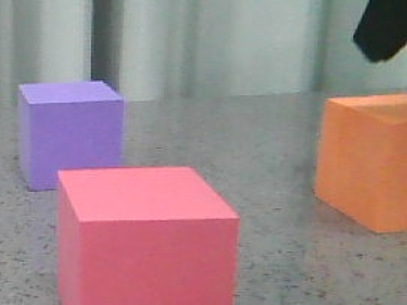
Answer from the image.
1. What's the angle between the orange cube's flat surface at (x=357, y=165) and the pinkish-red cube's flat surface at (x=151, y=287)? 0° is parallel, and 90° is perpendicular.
83 degrees
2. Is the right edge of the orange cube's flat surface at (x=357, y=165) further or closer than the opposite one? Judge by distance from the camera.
closer
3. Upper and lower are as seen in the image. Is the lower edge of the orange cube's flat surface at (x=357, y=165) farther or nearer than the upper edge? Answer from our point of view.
farther
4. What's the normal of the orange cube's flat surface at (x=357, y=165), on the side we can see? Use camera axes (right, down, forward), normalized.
[-0.91, 0.08, -0.40]
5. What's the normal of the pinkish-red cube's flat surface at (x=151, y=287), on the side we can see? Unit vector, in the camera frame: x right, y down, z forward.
[0.29, 0.31, -0.91]
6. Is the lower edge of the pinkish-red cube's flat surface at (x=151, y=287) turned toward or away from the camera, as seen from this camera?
away from the camera
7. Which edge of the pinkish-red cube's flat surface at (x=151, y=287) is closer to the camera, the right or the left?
the left edge
